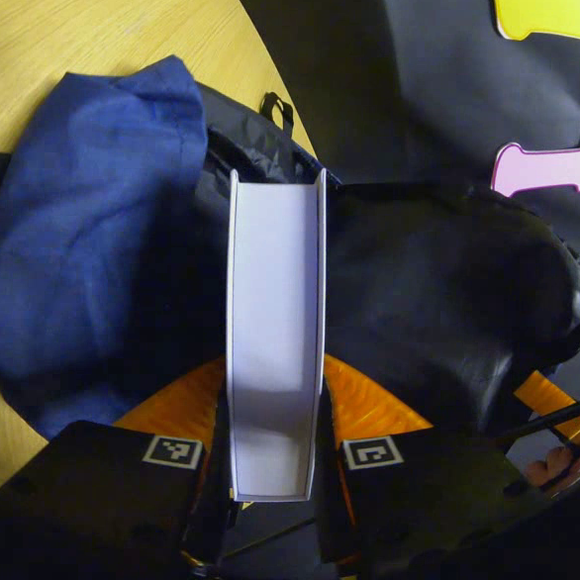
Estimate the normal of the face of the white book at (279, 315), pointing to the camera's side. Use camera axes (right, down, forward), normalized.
(0.02, 0.01, -1.00)
